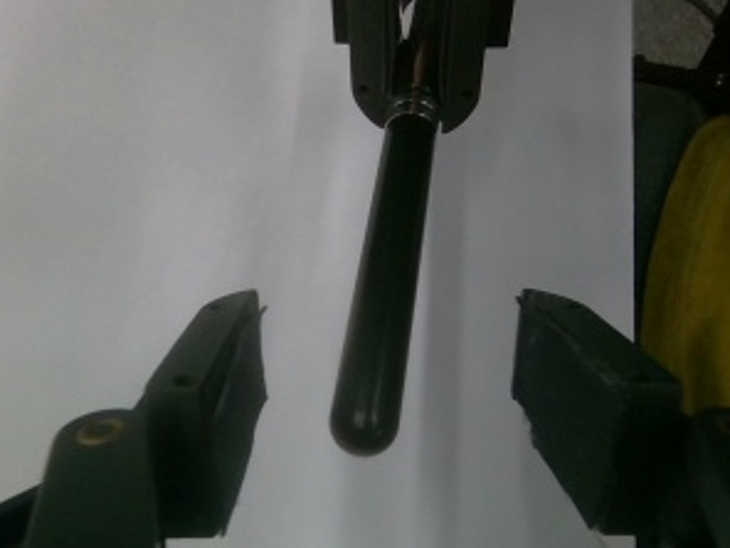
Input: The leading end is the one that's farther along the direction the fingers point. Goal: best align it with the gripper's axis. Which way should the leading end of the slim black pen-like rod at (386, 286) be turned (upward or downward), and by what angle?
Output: Turn it 41° downward.
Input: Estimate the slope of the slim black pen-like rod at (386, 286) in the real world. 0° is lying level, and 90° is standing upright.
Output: 16°.
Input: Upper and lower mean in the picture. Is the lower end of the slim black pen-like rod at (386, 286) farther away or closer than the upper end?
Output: Closer.
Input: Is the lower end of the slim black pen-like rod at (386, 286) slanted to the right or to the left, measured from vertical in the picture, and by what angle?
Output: 9° to the left.
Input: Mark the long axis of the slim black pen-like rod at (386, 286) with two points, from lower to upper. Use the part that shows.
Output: (359, 454) and (413, 114)
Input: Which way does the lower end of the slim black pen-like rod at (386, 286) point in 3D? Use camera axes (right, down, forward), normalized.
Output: [-0.15, 0.82, -0.55]
